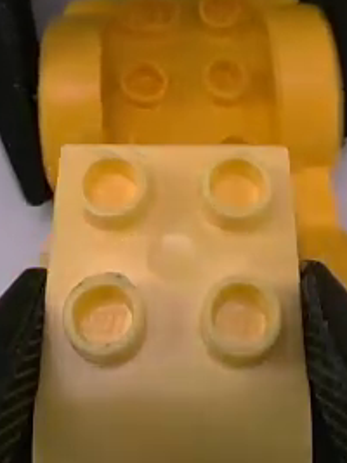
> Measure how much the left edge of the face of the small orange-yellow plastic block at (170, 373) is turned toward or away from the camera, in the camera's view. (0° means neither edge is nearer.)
2° away.
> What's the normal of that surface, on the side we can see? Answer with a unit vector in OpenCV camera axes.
x=-0.04, y=-0.28, z=-0.96
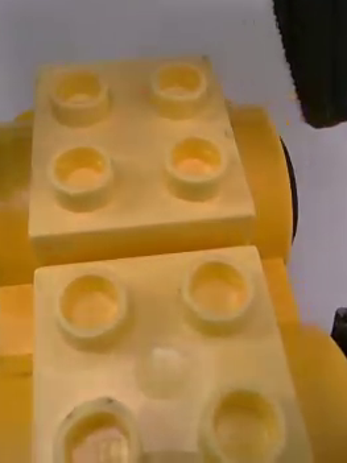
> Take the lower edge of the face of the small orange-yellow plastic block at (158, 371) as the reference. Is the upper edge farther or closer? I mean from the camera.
Farther.
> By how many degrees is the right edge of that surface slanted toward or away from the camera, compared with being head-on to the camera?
0°.
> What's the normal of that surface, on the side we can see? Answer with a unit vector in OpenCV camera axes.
x=0.03, y=-0.48, z=-0.88
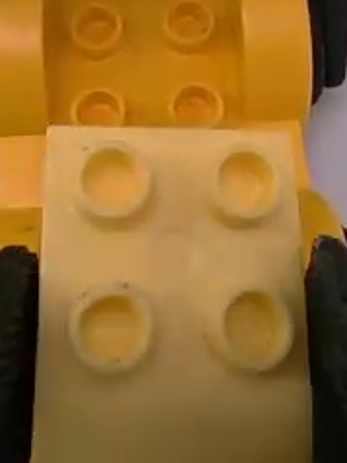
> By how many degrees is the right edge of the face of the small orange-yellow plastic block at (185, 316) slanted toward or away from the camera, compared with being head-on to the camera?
5° away.
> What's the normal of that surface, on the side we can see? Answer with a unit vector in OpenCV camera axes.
x=0.07, y=-0.17, z=-0.98
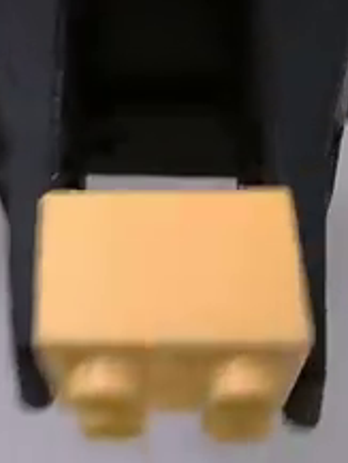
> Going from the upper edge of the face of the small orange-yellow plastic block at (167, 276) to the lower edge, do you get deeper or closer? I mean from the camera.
Closer.
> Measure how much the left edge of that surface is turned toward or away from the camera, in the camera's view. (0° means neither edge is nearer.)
1° toward.
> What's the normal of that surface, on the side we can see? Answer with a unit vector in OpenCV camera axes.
x=0.03, y=-0.35, z=-0.93
